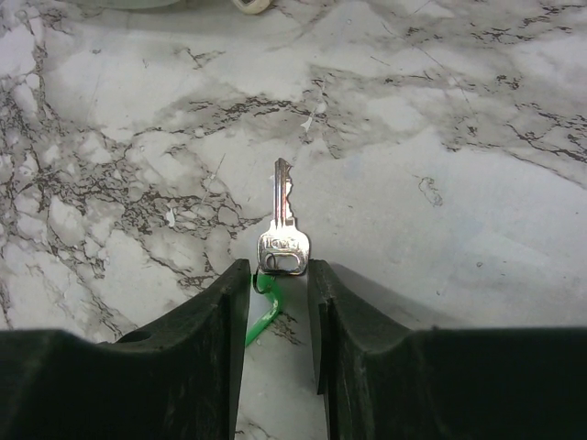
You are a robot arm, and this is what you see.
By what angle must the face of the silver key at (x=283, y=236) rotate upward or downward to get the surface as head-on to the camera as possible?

turn it 4 degrees down

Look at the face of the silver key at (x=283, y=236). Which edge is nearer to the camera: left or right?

right

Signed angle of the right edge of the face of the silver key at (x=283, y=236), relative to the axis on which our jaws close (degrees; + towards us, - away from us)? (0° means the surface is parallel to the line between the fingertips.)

24

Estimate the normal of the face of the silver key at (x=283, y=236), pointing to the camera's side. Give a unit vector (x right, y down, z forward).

(-0.40, -0.11, -0.91)

